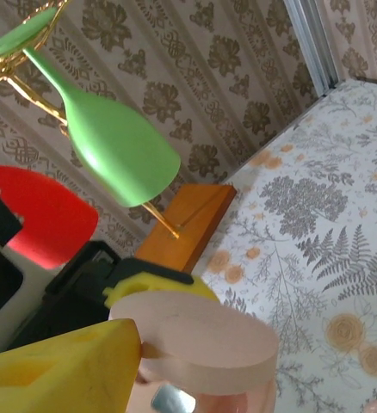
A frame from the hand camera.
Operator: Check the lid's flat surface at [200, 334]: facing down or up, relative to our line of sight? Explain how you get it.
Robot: Normal (right, down, forward): x=0.27, y=-0.94, z=-0.21
Result: Up
